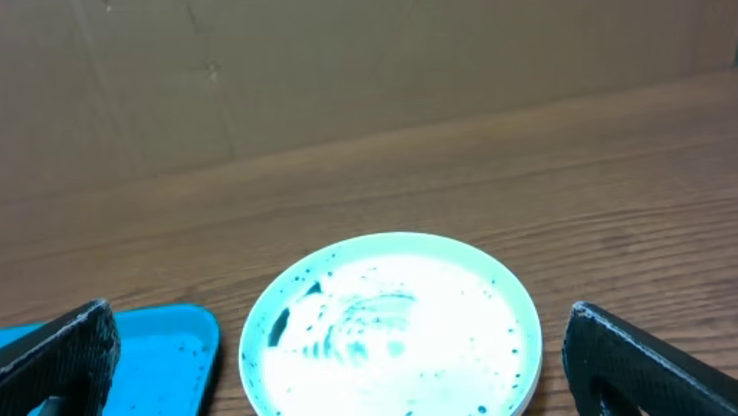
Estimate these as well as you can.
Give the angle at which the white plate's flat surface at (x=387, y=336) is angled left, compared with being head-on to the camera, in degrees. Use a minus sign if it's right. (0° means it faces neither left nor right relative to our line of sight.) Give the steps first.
Normal (right, down, forward): (-0.13, -0.82, -0.55)
Result: 8
